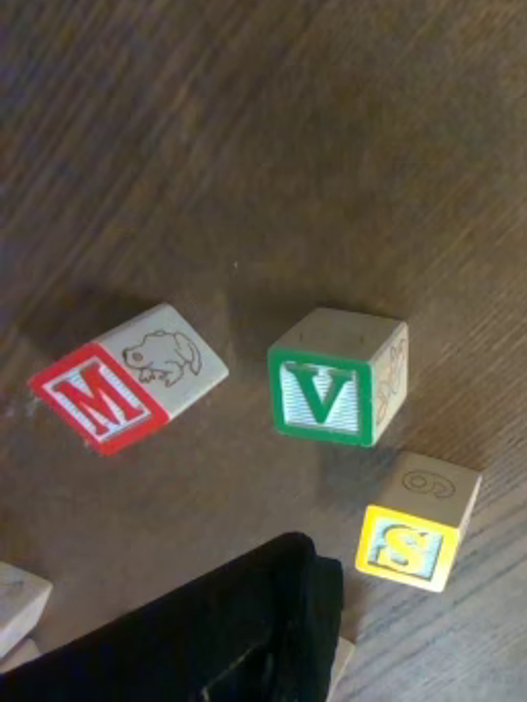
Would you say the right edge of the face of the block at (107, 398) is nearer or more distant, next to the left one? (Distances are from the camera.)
nearer
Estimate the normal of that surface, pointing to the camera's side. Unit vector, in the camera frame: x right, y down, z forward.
x=-0.47, y=0.45, z=-0.76
